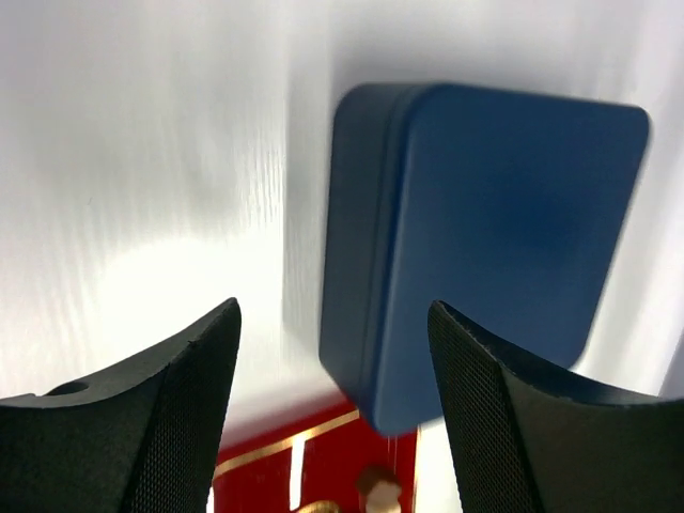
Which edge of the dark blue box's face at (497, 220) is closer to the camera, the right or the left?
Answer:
left
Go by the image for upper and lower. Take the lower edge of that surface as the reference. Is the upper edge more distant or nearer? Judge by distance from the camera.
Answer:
nearer
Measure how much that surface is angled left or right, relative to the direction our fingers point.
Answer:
29 degrees right
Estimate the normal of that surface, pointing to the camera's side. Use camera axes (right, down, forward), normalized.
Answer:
[0.44, 0.30, -0.85]
